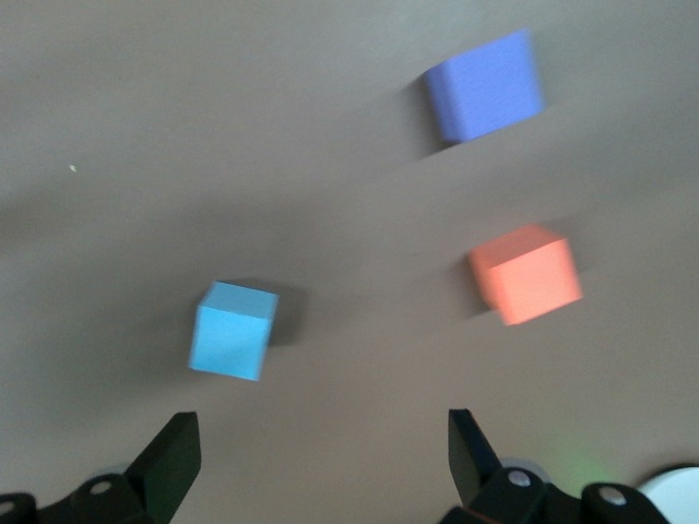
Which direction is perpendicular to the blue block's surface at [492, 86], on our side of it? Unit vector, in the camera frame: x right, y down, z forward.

x=0.04, y=0.32, z=-0.95

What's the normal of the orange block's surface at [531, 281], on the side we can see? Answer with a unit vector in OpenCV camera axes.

x=0.01, y=0.28, z=-0.96

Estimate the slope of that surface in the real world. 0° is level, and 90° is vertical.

4 degrees.

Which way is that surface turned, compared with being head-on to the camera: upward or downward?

Downward.

